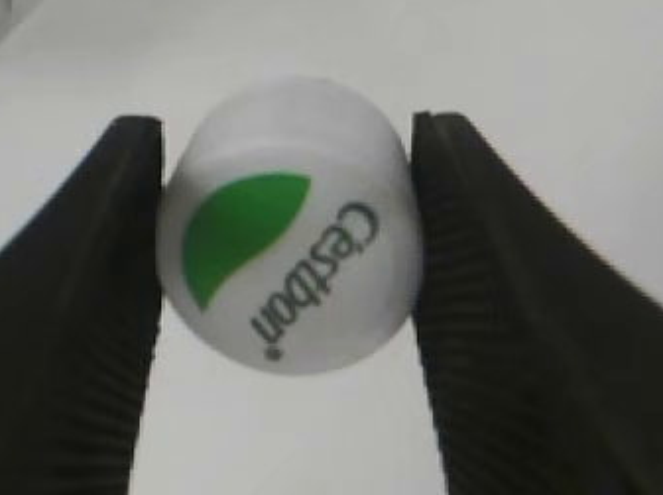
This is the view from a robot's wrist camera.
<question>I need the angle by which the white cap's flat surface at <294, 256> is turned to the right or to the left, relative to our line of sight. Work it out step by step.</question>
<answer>Normal (right, down, forward): [-0.04, 0.58, -0.82]
Result: To the left by 5 deg.</answer>
